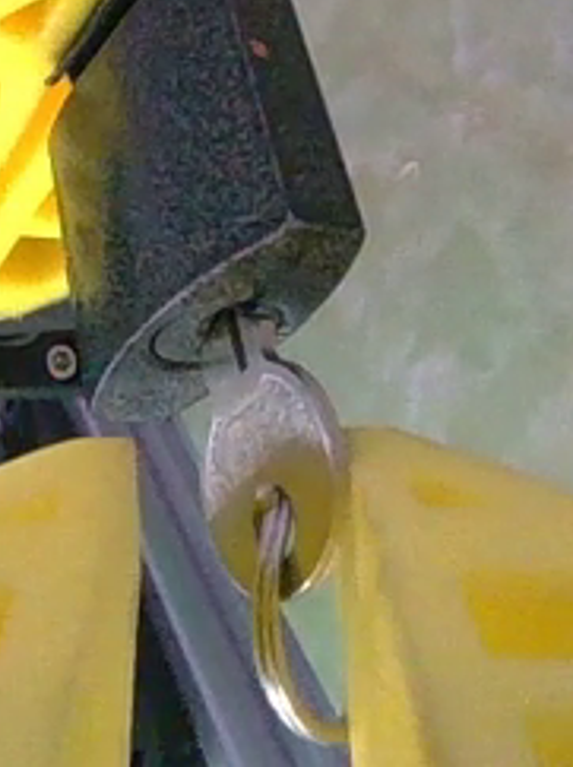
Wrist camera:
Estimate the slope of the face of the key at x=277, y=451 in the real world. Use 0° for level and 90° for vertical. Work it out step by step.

Normal (right, down, forward): (-0.74, -0.25, -0.62)
Up: (-0.82, -0.18, -0.54)
Result: 8 degrees

